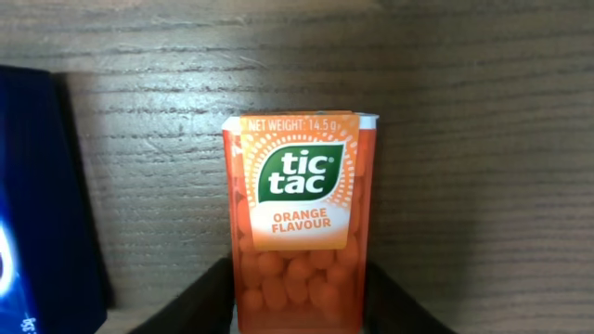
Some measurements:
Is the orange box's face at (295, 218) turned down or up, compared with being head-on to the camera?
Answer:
down
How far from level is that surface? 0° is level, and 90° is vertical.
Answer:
1 degree
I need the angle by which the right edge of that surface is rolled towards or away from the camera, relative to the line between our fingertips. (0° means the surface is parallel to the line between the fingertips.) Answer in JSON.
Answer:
{"direction": "away", "degrees": 4}
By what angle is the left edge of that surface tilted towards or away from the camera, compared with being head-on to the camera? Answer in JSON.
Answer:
{"direction": "towards", "degrees": 2}
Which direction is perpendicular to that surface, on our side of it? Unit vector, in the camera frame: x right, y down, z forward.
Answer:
[0.03, 0.20, -0.98]
